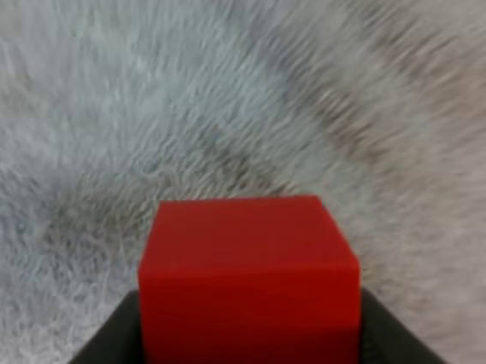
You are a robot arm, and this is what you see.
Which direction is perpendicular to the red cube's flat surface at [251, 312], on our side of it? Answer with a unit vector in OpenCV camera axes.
x=0.08, y=0.18, z=-0.98
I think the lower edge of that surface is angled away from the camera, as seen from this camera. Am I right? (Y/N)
Y
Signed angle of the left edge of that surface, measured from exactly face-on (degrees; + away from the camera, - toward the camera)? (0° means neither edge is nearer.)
-6
